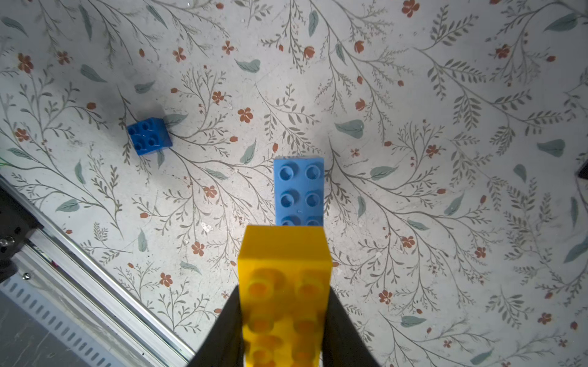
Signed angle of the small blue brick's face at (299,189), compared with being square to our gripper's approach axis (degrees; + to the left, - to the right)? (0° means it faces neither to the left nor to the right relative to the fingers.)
-2
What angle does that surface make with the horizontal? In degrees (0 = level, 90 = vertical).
3 deg
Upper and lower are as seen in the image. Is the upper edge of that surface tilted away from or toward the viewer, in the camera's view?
toward the viewer
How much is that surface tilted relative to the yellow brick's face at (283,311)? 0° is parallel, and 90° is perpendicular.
0 deg
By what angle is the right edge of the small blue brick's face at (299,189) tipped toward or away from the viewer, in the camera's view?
away from the viewer by 6 deg
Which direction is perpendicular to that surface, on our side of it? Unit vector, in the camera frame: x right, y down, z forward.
x=0.07, y=0.20, z=-0.98
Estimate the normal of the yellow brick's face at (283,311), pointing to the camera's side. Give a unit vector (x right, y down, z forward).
x=0.07, y=0.20, z=-0.98
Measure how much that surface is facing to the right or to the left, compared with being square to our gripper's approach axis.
to the right by 2 deg
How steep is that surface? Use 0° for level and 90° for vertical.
3 deg
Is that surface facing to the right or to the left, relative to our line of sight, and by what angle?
to the right by 2 deg
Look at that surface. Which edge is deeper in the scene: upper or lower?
the lower edge
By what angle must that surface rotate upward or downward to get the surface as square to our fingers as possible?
turn it downward by 16 deg
